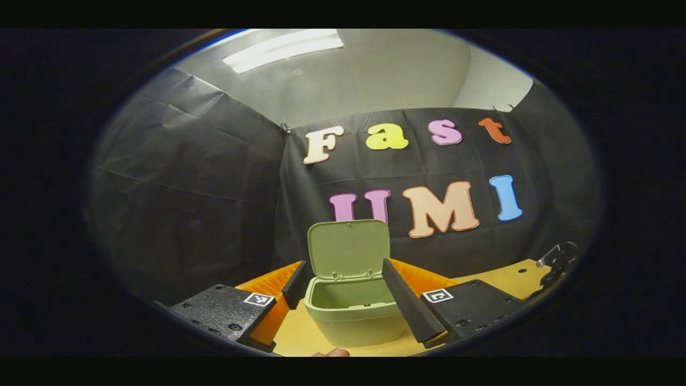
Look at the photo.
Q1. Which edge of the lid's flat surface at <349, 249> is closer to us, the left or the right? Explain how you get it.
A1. Normal (right, down, forward): x=0.10, y=-0.10, z=-0.99
Result: Left.

